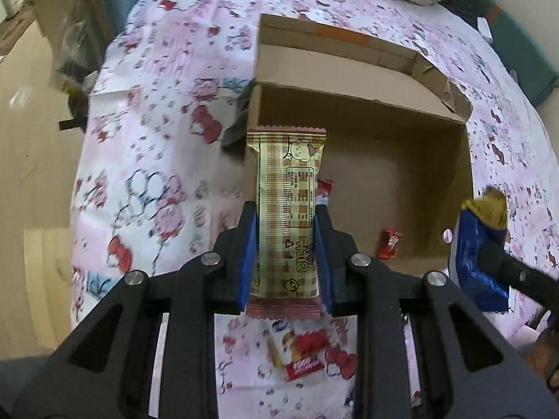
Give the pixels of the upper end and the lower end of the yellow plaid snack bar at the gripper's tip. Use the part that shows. (291,127) and (283,298)
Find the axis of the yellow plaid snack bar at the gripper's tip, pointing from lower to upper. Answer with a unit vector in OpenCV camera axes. x=0.05, y=-1.00, z=-0.07
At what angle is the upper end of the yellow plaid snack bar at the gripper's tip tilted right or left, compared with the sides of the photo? right by 3 degrees
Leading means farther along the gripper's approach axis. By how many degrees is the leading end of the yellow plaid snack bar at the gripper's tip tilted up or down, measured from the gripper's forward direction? up by 65 degrees
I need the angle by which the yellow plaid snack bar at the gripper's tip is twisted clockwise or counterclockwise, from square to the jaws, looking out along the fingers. clockwise by 3 degrees
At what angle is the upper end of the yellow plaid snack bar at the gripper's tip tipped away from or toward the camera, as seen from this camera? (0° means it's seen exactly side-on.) toward the camera by 5 degrees
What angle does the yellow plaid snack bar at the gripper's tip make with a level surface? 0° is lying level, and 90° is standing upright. 19 degrees
